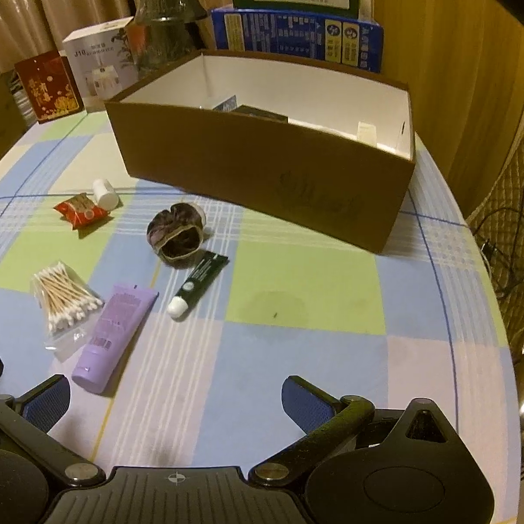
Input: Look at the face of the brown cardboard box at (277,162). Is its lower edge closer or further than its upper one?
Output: further
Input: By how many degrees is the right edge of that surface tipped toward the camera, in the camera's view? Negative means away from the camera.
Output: 24
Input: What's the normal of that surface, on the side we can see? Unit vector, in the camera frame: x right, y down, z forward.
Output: [-0.41, 0.71, -0.58]
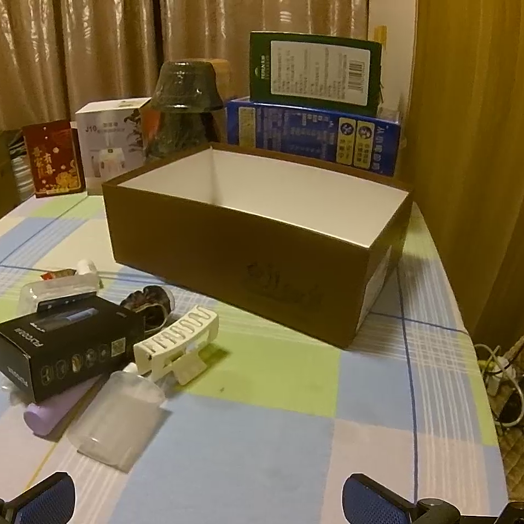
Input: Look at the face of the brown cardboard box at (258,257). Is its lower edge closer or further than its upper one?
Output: further
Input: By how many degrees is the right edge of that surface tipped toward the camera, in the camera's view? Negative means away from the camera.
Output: 33
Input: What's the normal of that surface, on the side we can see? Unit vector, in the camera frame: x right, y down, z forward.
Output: [-0.49, 0.42, -0.76]
